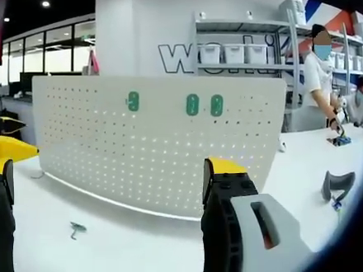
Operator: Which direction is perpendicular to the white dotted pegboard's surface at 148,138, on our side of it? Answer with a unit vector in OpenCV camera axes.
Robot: (-0.11, 0.33, -0.94)
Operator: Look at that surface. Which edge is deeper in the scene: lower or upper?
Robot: The lower edge.
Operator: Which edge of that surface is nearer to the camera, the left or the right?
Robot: The right edge.
